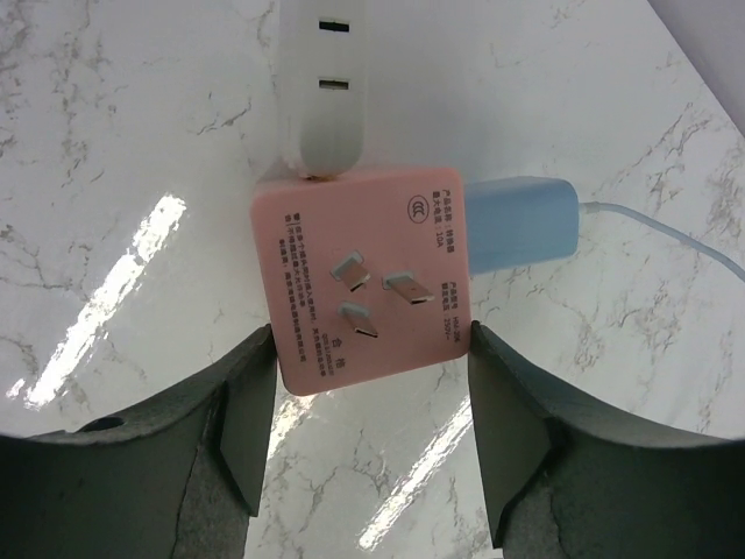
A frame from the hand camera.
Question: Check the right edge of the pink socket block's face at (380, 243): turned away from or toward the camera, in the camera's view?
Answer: away

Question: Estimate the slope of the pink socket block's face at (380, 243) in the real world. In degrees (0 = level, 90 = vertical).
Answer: 2°

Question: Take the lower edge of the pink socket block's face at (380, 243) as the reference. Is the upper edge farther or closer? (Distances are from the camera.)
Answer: closer

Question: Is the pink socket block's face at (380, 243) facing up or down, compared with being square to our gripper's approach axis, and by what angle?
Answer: up by 35°

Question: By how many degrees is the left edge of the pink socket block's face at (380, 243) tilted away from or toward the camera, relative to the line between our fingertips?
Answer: toward by 13°

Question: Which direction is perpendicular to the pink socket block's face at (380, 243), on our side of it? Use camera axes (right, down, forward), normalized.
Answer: [0.22, 0.26, -0.94]

